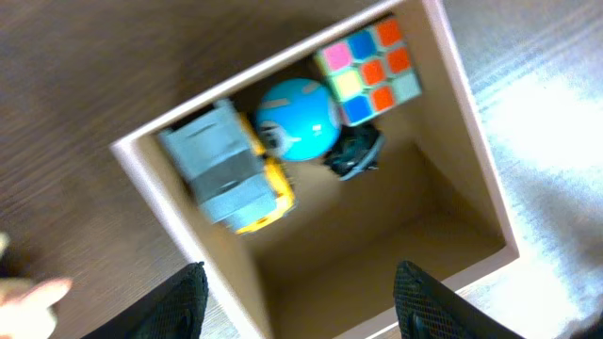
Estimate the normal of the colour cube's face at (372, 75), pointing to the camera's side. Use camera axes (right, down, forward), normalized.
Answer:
[0.13, 0.22, -0.97]
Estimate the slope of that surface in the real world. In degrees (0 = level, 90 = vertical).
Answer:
1°
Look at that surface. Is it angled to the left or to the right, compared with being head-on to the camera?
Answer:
Right
